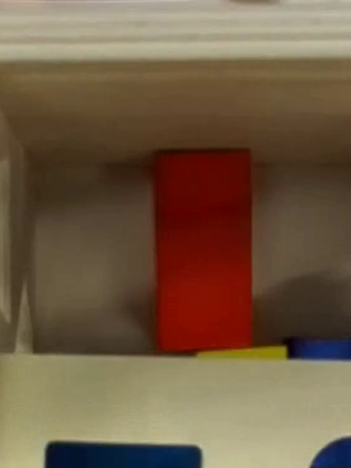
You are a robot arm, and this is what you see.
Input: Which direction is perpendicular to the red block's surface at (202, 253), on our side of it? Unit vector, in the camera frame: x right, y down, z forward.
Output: (-0.04, -0.03, -1.00)
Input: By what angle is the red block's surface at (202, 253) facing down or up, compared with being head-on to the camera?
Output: 1 degree up
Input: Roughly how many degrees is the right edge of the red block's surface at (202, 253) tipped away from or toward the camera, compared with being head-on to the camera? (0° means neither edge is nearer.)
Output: 1 degree toward
